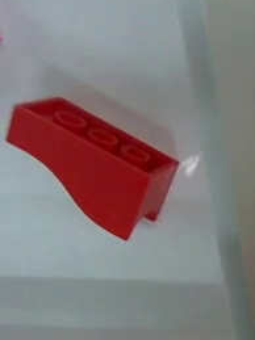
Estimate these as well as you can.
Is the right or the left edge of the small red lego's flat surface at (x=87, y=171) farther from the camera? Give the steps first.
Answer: Normal (right, down, forward): x=-0.43, y=0.17, z=-0.89
Result: The left edge.
